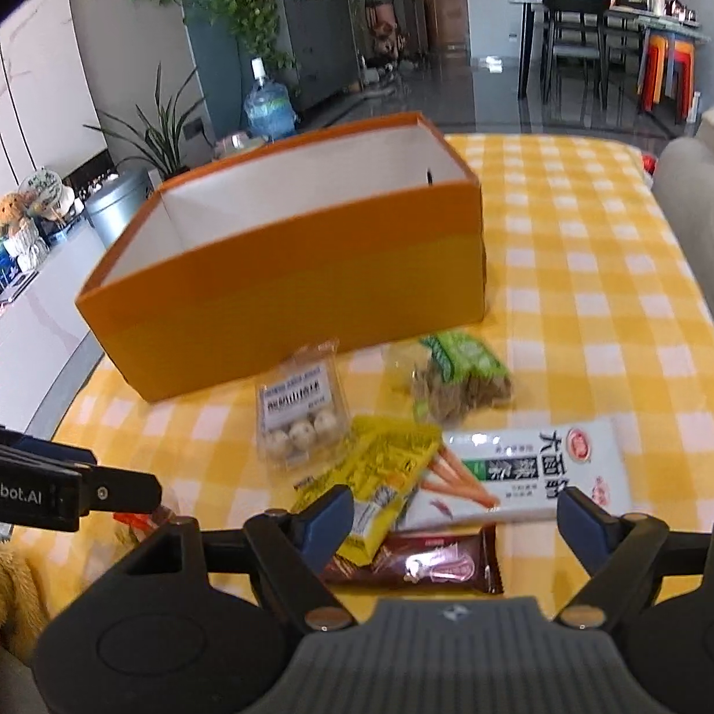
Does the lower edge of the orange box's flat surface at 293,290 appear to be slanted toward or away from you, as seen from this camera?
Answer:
Away from me
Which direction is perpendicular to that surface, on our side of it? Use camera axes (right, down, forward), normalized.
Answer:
x=0.09, y=0.67, z=-0.74
